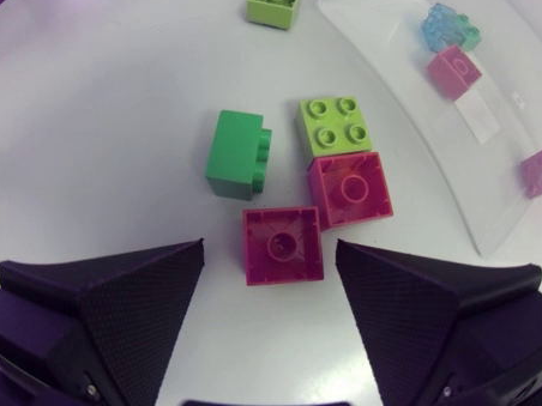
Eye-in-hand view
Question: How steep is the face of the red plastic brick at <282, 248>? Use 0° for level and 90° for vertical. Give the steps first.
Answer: Normal (right, down, forward): (0.01, -0.29, -0.96)
Up: (0.05, -0.21, -0.98)
Result: 5 degrees

